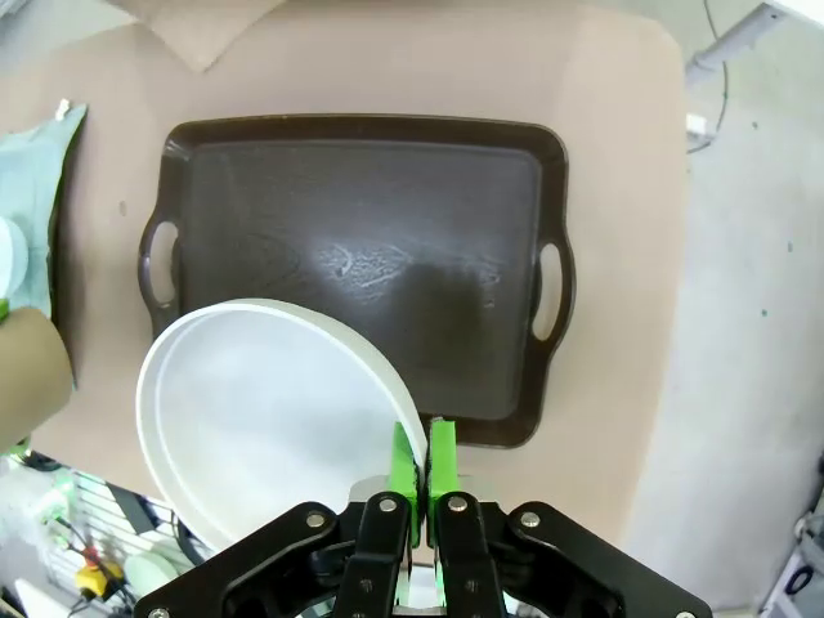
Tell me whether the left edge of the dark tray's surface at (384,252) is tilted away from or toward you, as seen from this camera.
Away
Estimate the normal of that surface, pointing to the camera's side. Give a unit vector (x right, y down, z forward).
x=-0.21, y=0.14, z=-0.97
